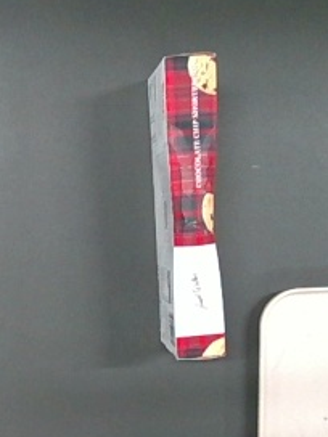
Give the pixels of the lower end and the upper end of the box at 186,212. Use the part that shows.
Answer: 191,359 and 179,55
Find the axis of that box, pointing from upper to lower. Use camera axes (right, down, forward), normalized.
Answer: [0.06, 1.00, 0.00]
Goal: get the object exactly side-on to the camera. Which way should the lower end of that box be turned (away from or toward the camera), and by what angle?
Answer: 0 degrees
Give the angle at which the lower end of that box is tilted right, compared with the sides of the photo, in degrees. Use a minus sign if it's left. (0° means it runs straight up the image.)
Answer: 2
